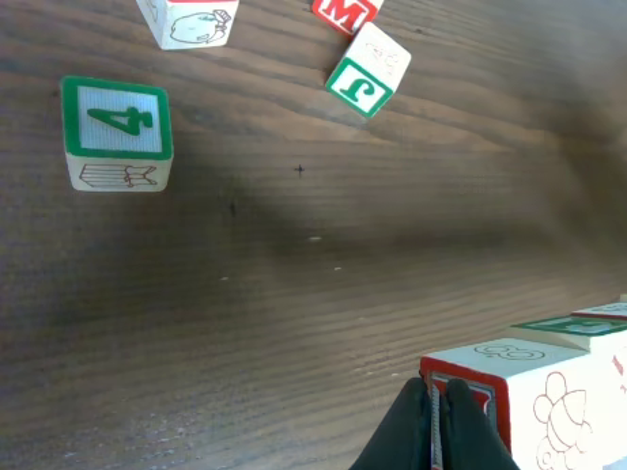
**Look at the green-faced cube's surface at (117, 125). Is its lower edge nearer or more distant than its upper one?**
nearer

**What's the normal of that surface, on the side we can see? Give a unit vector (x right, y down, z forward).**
[0.35, -0.25, -0.90]

